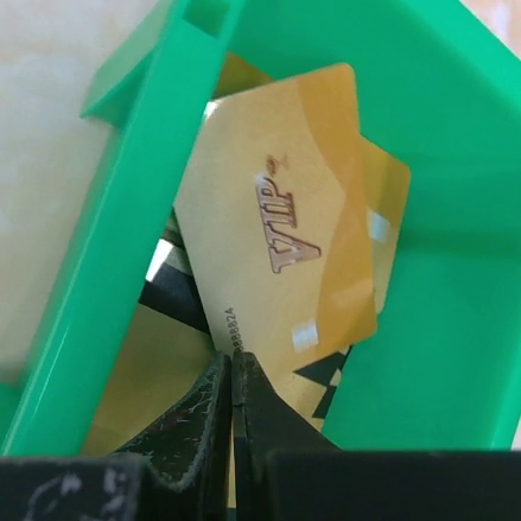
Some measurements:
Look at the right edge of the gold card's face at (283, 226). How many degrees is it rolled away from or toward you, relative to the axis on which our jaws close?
Away by 19°

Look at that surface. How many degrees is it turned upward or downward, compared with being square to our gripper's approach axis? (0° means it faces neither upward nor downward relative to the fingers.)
Up by 36°

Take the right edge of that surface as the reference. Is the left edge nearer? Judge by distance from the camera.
Yep

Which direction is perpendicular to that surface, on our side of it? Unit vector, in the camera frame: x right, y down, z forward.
x=0.36, y=0.18, z=-0.92

